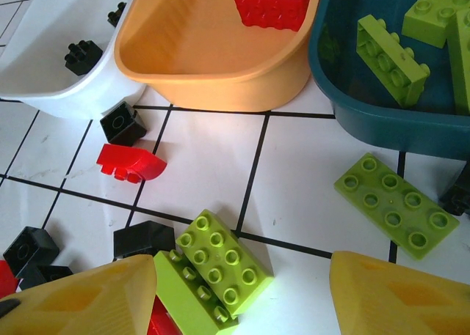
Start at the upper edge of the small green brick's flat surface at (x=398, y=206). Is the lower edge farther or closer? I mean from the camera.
closer
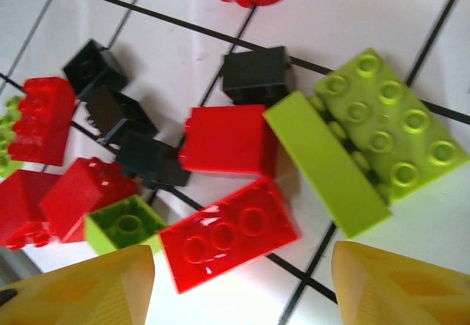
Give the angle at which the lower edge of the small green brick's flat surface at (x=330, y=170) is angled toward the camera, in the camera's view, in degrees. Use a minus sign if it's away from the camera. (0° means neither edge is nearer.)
8
